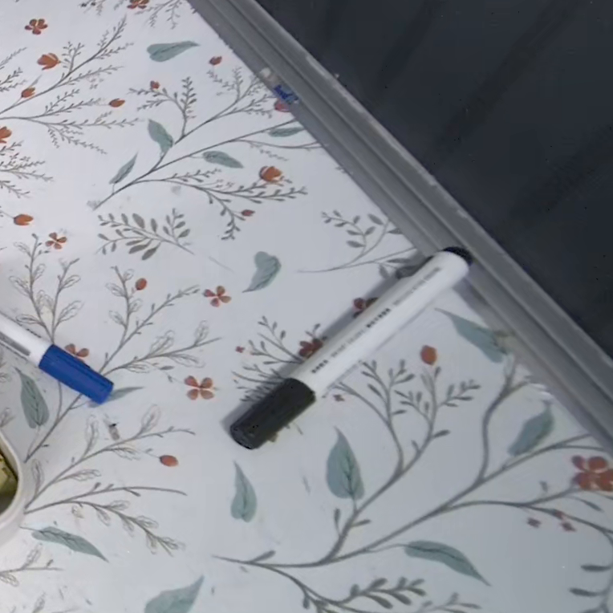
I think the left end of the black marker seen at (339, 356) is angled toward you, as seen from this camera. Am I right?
yep
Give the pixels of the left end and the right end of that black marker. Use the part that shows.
(238, 443) and (463, 249)
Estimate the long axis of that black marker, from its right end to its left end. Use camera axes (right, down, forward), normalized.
(-0.56, 0.58, -0.60)
